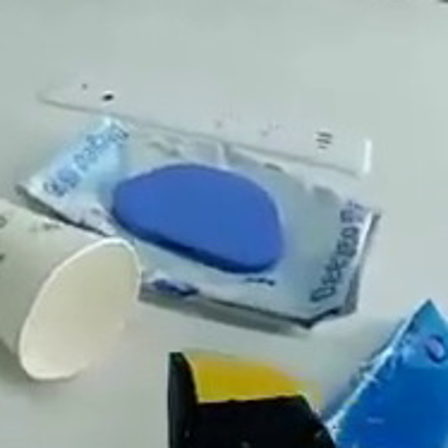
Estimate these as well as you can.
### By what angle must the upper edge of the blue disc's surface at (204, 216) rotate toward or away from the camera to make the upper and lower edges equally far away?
turn it toward the camera by 46 deg

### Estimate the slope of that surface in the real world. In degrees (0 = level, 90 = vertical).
3 deg

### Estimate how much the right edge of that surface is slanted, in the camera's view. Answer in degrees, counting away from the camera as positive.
6

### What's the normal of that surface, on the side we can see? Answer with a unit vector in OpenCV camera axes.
(0.10, -0.71, -0.69)

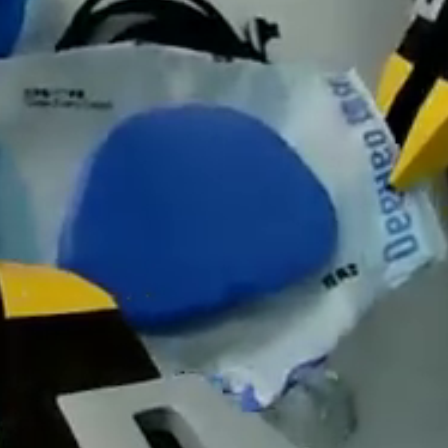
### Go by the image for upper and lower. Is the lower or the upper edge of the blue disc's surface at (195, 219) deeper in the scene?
the upper edge

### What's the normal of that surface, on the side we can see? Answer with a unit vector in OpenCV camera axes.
(0.50, -0.32, -0.80)

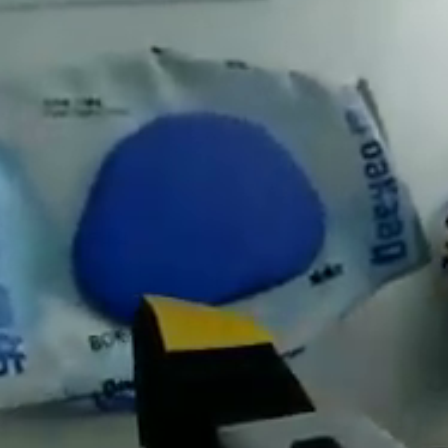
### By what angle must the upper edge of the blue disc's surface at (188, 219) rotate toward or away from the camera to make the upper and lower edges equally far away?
turn it toward the camera by 9 deg

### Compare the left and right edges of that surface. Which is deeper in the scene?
the right edge

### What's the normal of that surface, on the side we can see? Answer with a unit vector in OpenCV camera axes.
(0.52, -0.14, -0.84)

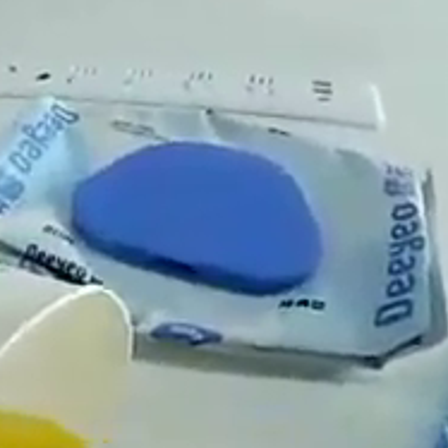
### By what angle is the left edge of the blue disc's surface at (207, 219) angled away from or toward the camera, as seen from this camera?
toward the camera by 4 deg

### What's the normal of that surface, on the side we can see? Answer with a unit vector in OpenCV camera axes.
(0.07, -0.69, -0.72)

